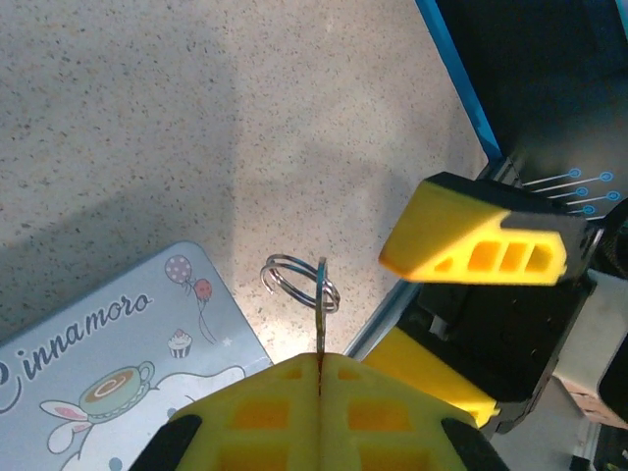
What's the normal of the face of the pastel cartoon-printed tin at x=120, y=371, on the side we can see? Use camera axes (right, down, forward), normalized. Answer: (0.61, -0.10, -0.79)
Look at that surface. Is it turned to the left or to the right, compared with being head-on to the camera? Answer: To the right
